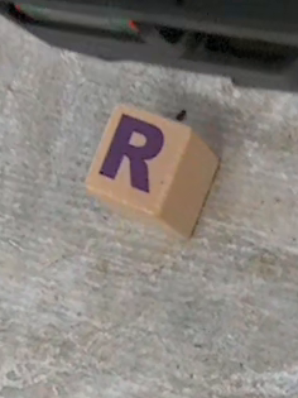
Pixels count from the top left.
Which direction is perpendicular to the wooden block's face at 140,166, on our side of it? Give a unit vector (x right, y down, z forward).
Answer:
(-0.40, -0.26, -0.88)
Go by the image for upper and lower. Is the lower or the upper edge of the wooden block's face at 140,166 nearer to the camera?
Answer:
Lower.
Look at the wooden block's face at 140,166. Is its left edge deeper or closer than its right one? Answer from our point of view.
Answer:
Deeper.
